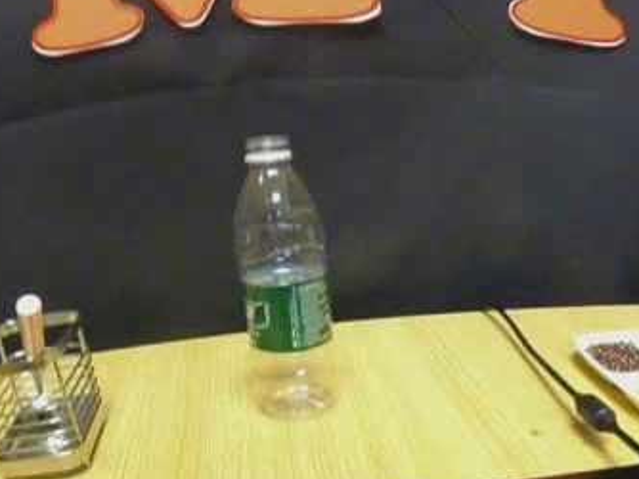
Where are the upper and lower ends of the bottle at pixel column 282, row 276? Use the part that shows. column 263, row 136 and column 299, row 417
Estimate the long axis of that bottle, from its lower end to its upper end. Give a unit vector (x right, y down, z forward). (-0.09, -0.99, -0.06)
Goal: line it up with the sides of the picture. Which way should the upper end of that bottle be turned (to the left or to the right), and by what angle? turn it 7 degrees right
